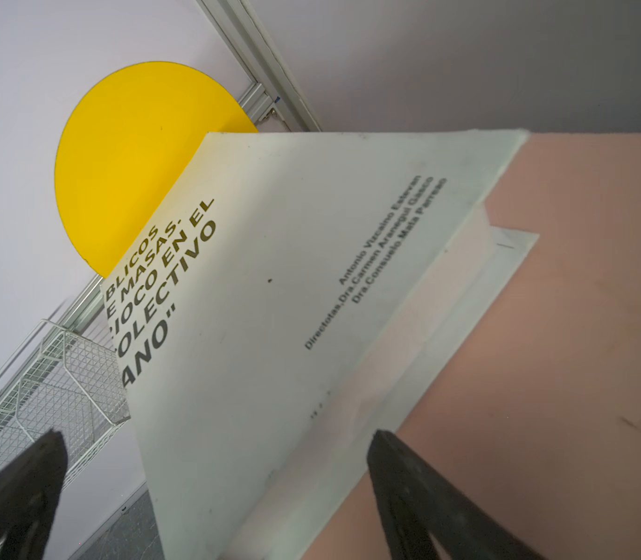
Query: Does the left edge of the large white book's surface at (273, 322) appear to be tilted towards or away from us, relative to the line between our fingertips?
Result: away
